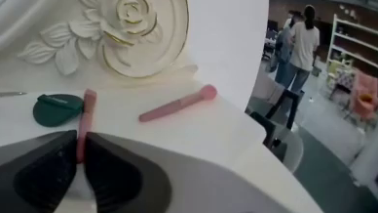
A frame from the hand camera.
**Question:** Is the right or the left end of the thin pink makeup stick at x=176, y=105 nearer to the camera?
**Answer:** Left

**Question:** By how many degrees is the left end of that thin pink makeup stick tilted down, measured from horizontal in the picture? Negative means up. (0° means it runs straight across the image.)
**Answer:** 22

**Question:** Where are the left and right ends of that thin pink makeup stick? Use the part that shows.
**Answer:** x=139, y=119 and x=215, y=88

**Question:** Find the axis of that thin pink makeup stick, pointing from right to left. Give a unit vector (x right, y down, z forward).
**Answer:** [-0.65, 0.29, -0.70]

